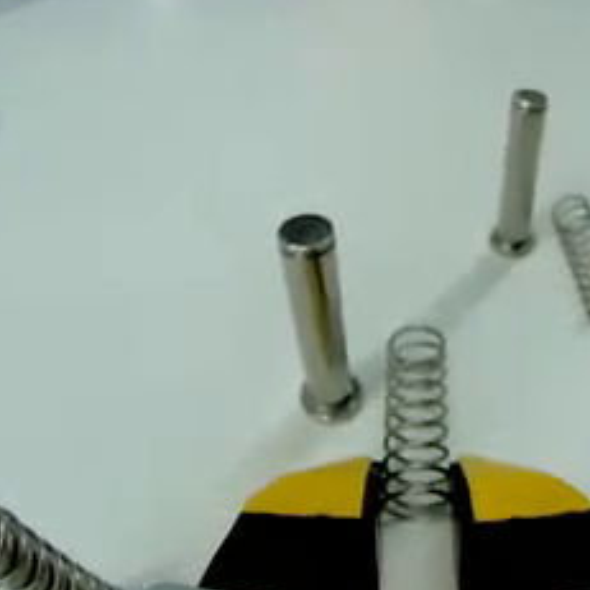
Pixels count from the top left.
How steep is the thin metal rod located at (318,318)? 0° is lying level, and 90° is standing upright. 89 degrees.
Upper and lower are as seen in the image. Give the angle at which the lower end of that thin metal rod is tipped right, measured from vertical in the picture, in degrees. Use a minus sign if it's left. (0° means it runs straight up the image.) 8
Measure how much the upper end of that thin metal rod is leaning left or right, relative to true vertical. 1 degree right.
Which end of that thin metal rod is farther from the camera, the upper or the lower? Lower.
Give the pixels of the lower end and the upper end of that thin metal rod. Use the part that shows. (334,421) and (305,215)
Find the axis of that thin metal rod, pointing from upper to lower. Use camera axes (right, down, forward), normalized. (0.12, 0.72, 0.69)
